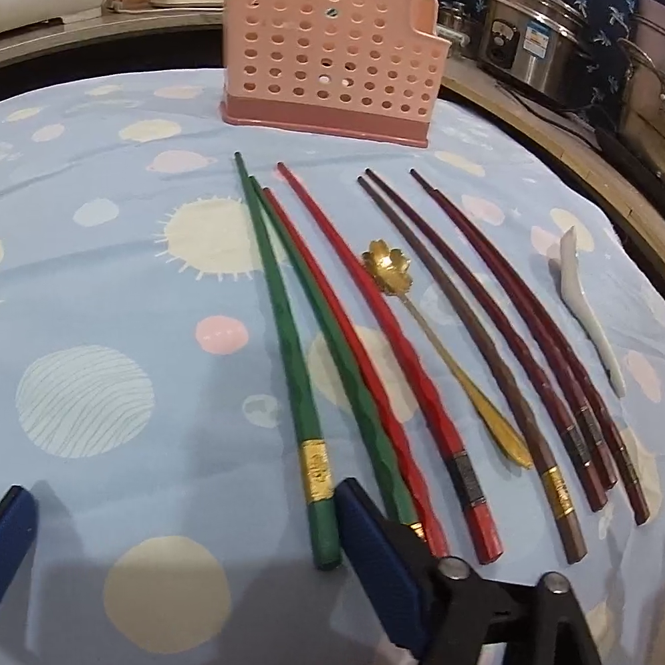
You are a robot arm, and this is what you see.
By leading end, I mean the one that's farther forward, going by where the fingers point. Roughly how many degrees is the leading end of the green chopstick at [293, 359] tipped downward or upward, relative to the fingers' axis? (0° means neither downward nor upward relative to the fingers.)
39° upward
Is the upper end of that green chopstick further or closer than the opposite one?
further
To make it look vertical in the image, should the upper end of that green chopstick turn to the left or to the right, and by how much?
turn it 13° to the right
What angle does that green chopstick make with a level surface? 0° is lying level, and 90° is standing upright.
1°
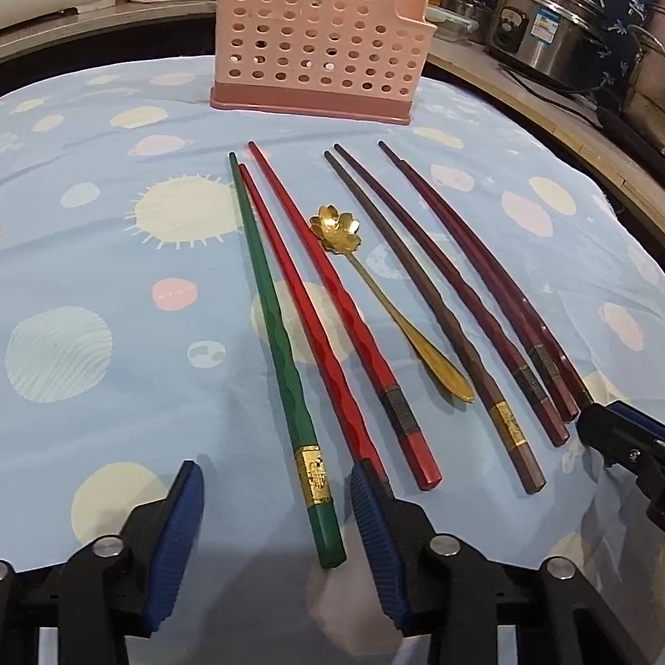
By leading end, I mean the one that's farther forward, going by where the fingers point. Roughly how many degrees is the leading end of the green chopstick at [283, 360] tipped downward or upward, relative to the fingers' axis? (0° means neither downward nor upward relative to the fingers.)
41° upward
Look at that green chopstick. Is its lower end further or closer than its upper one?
closer
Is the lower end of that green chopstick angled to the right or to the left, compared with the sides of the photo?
to the right
